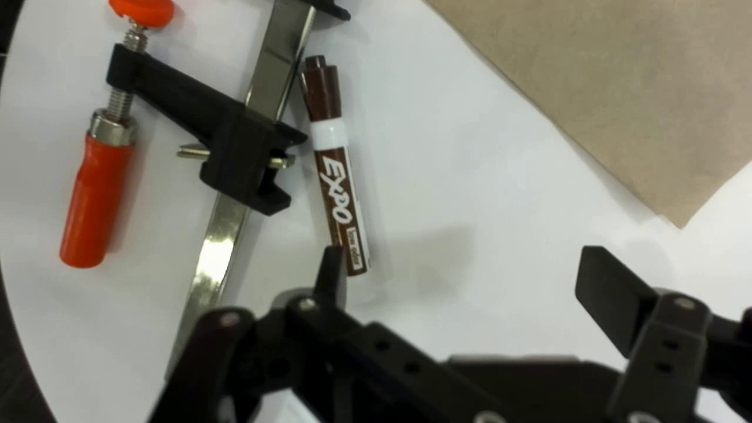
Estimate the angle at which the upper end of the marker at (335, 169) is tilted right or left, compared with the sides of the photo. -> 12° left
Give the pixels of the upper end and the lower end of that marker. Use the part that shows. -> (311, 56) and (357, 275)
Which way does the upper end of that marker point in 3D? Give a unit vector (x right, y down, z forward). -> (-0.18, -0.95, -0.24)
